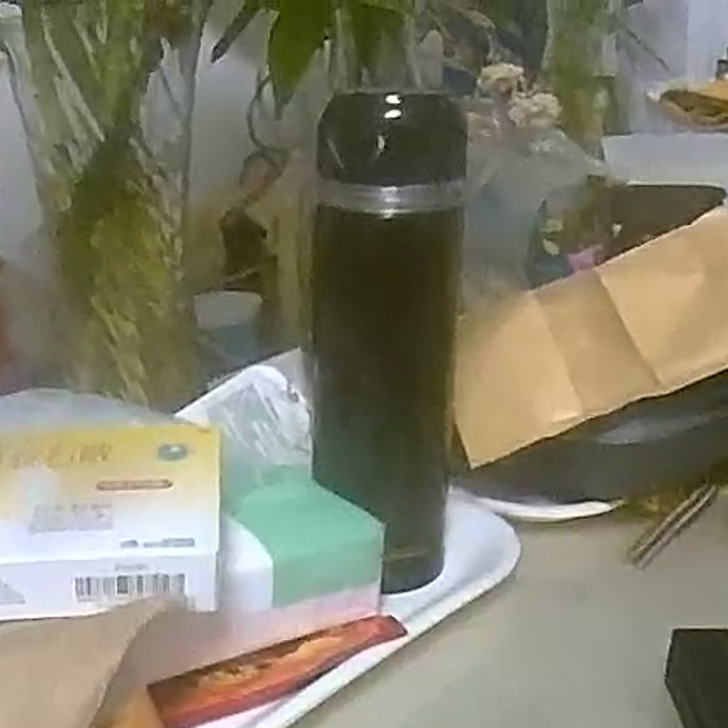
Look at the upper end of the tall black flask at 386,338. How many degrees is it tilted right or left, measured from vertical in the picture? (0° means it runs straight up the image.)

2° left

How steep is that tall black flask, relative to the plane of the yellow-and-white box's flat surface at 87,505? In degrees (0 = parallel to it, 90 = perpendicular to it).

78°

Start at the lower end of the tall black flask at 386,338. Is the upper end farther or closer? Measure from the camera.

closer

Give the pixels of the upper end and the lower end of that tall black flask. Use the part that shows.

379,89 and 396,593

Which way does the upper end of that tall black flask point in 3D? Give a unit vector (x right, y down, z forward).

[-0.05, -0.95, -0.31]

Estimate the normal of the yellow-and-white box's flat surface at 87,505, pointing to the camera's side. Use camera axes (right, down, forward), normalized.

[0.12, -0.90, -0.43]

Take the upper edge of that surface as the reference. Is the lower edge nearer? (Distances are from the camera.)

yes

